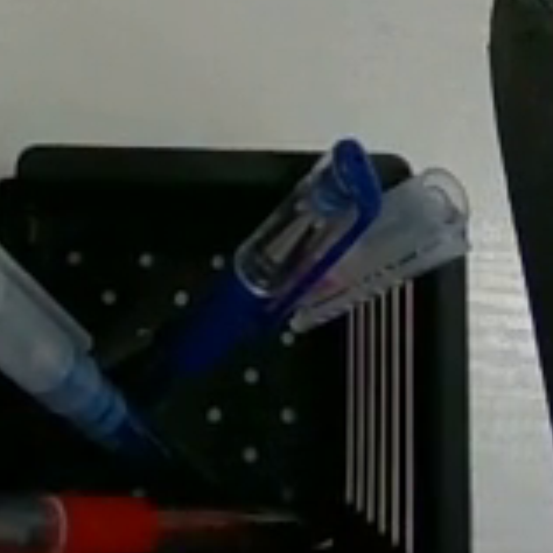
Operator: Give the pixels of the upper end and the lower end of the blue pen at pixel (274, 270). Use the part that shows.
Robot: (377, 163) and (167, 381)
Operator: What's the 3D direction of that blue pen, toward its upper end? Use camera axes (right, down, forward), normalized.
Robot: (0.49, -0.49, -0.72)
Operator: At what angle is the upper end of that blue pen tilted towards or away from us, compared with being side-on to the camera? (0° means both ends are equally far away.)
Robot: 47° towards.
